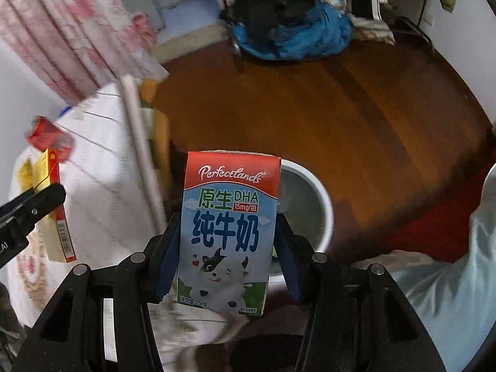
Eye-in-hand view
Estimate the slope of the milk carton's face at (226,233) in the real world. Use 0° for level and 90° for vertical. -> 13 deg
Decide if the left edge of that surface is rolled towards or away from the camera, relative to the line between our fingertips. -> away
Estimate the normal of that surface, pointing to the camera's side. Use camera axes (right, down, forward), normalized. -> [-0.05, -0.10, -0.99]
